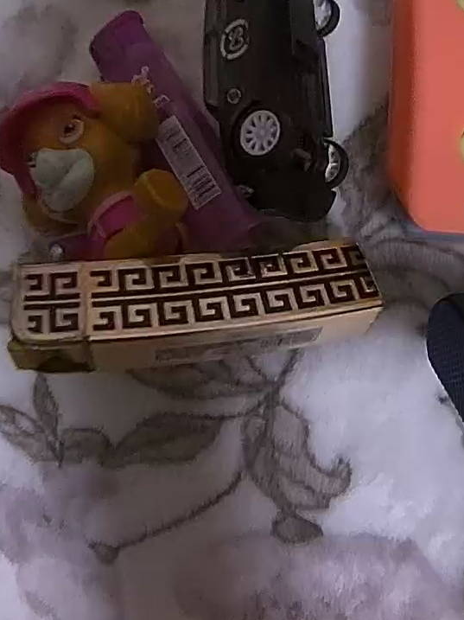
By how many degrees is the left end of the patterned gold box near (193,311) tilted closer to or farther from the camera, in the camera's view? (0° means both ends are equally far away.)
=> closer by 7 degrees
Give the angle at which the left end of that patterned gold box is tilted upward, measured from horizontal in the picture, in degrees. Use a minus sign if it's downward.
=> -5
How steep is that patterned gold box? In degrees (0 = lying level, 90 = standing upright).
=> 27 degrees
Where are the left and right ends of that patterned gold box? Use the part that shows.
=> (7,321) and (378,286)
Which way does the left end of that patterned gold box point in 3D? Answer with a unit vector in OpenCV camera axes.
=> (-0.98, 0.11, -0.17)
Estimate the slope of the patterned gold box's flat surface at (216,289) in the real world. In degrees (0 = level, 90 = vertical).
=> 39 degrees
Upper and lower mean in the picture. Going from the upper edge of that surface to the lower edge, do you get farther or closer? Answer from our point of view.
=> closer
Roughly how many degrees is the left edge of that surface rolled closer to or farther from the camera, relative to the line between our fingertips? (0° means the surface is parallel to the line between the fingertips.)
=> closer by 4 degrees
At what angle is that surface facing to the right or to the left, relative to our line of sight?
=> right by 6 degrees
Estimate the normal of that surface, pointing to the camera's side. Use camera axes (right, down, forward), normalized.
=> (0.11, -0.49, -0.86)
